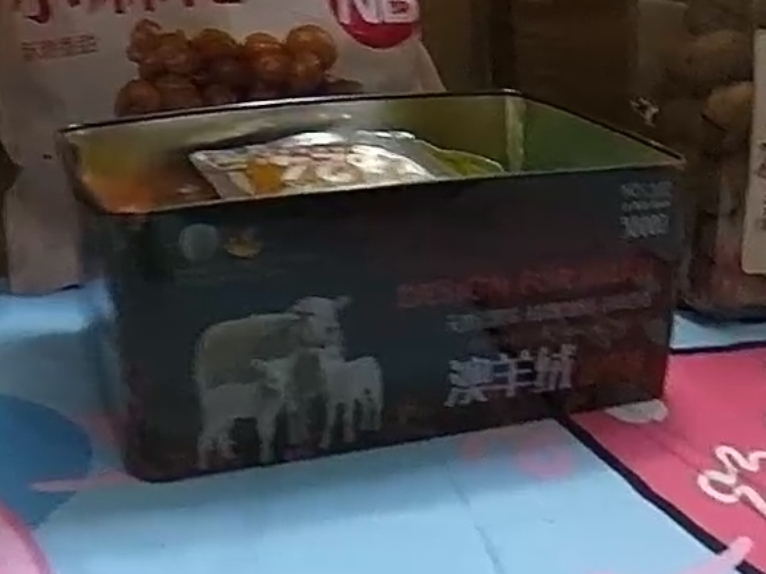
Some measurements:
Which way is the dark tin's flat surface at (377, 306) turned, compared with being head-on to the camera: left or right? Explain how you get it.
Normal (right, down, forward): x=0.40, y=0.34, z=-0.85
Result: Right
